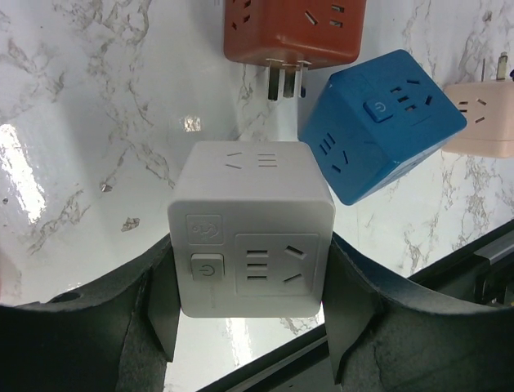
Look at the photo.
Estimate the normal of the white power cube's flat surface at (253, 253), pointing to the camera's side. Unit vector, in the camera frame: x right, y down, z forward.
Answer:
(0.04, 0.43, -0.90)
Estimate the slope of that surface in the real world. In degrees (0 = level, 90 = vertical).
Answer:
26 degrees
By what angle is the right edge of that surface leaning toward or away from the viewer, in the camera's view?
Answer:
3 degrees away
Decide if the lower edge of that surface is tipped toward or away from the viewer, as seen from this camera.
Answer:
away
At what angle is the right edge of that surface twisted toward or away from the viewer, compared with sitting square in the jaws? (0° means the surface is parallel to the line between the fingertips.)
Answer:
3 degrees away
